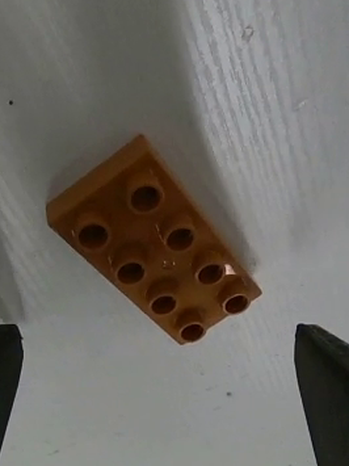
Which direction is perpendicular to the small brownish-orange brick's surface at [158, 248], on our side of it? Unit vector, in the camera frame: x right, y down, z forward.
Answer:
x=0.22, y=0.55, z=-0.81
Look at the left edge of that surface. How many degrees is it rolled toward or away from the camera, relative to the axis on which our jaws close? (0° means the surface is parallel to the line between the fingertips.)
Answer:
13° toward
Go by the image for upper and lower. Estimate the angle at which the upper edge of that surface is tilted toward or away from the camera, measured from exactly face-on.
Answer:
36° toward
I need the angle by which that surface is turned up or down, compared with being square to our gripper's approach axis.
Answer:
12° up
